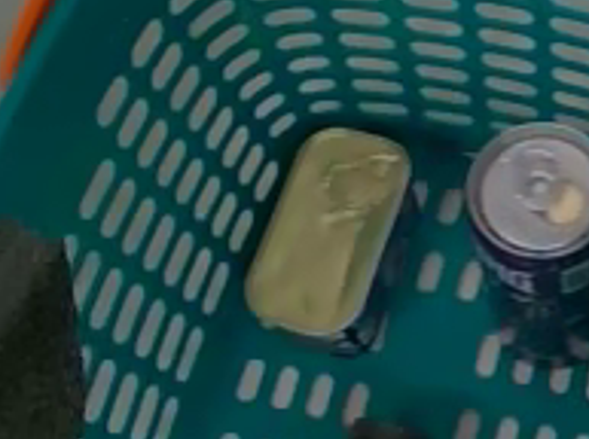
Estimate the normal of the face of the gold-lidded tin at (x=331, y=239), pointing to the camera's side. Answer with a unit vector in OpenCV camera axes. (-0.22, -0.39, -0.90)
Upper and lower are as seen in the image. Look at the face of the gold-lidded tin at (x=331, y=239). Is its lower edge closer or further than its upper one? closer
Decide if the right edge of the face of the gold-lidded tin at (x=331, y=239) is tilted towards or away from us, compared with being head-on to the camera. towards
